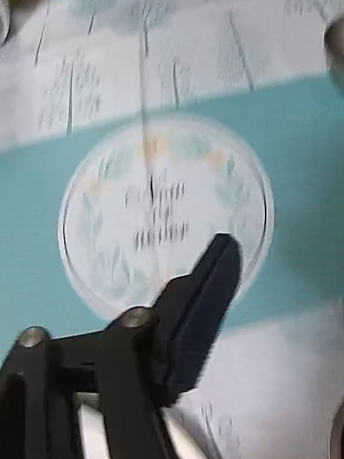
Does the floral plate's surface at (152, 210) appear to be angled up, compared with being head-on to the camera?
yes
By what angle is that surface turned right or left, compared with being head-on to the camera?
left by 18 degrees
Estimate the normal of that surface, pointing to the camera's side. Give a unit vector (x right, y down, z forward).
(-0.25, -0.37, -0.89)
